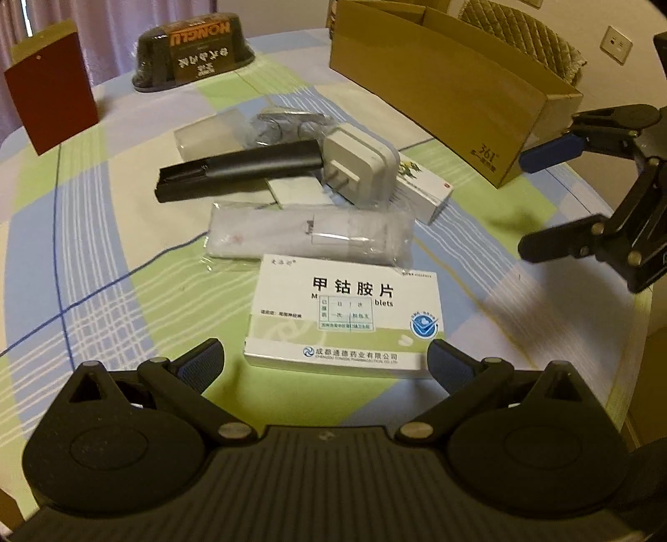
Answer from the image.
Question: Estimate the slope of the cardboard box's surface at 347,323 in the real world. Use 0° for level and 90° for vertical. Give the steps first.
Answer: Normal (right, down, forward): [0.12, -0.54, -0.84]
Up: [0.13, -0.52, -0.85]
Result: 1°

